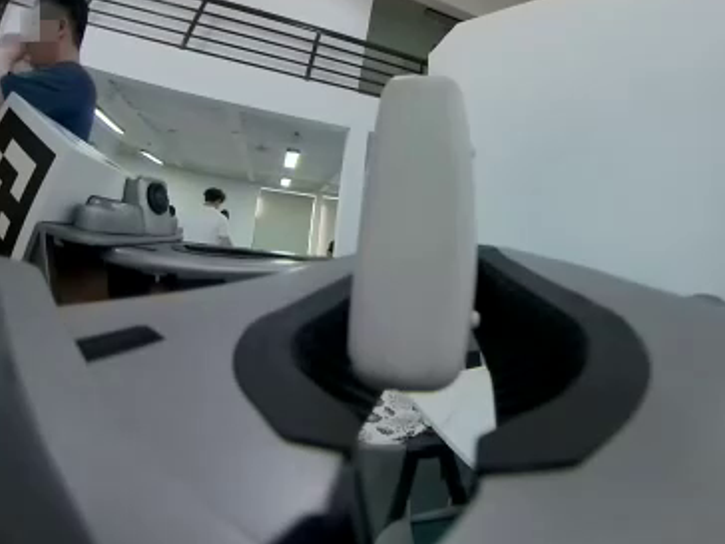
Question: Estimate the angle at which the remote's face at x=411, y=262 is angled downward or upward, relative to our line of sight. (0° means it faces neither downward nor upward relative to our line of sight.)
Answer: 3° up

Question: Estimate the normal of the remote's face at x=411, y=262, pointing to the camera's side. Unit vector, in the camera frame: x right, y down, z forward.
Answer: [-0.18, -0.02, -0.98]

